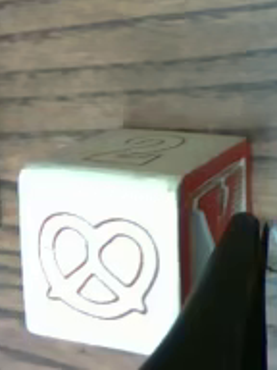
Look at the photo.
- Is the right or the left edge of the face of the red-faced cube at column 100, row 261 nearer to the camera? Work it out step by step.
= Normal (right, down, forward): (-0.54, 0.23, -0.81)
Result: right
